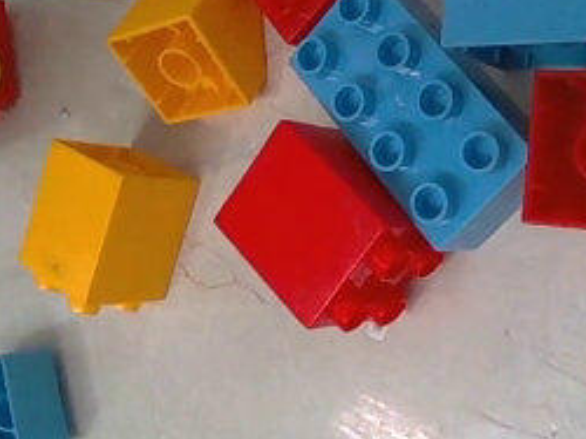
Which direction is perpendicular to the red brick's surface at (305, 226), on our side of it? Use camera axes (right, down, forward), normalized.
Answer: (-0.58, -0.01, -0.81)
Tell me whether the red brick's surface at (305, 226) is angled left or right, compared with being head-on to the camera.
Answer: left
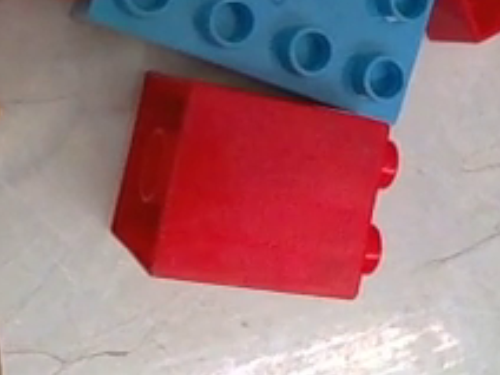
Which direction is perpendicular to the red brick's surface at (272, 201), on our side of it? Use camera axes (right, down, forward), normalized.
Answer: (0.34, 0.17, -0.92)
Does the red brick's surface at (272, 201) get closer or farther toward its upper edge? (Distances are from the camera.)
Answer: closer
